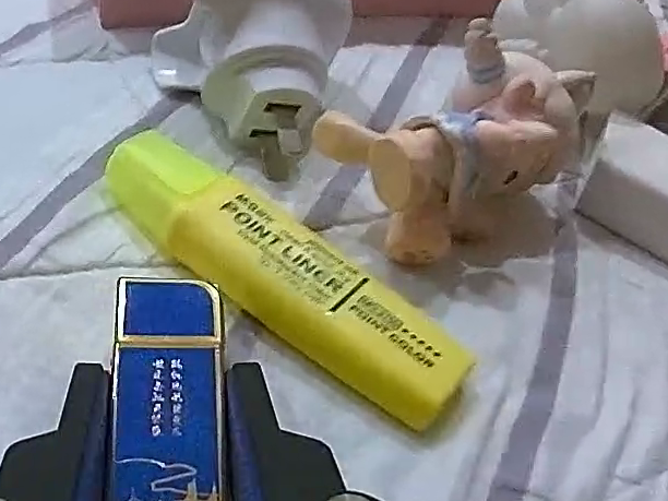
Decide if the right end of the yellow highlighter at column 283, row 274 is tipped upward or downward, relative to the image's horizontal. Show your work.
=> Ends: right column 447, row 404; left column 117, row 145
Result: down
